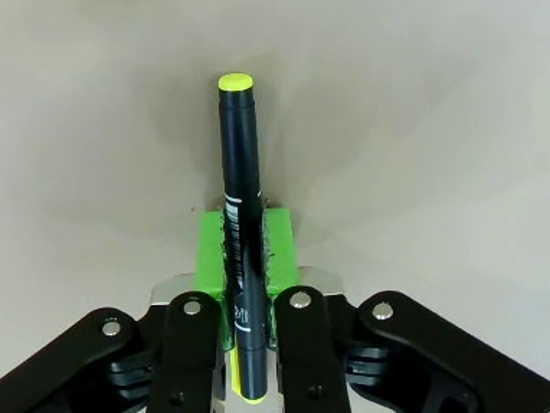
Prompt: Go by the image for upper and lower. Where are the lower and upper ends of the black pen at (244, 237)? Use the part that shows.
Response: (254, 401) and (233, 73)

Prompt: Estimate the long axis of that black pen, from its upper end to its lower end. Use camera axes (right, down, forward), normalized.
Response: (0.06, 0.96, 0.27)

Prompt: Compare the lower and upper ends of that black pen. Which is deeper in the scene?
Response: The lower end

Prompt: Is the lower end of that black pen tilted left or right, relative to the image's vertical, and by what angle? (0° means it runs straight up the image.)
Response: Right by 4°

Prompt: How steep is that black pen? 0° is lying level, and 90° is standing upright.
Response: 17°

